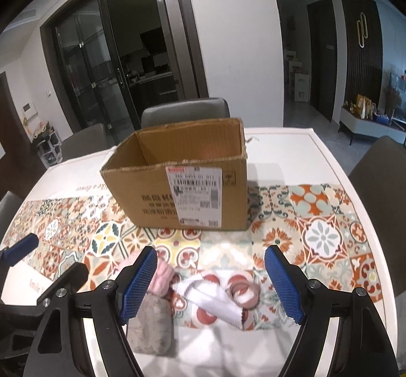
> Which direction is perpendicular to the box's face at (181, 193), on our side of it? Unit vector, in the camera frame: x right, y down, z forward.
x=-0.15, y=0.68, z=-0.71
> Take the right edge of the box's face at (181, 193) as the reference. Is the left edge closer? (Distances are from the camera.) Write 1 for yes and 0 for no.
0
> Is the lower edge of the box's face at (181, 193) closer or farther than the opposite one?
farther
